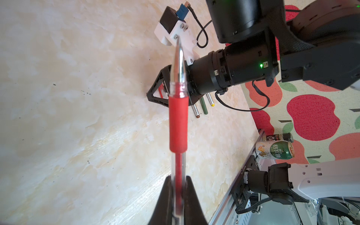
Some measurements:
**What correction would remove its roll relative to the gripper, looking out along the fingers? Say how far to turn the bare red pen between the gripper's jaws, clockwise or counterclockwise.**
Turn it 1 deg CW.

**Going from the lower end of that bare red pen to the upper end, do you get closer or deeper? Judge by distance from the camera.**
Closer.

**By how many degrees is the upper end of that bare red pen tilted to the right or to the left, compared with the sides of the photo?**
0 deg.

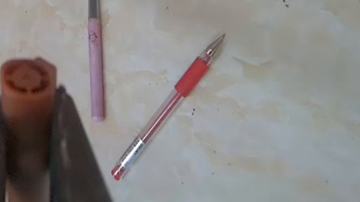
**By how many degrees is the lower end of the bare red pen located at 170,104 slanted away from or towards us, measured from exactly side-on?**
18 deg away.

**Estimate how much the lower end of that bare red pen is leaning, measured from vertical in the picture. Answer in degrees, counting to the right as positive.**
-38

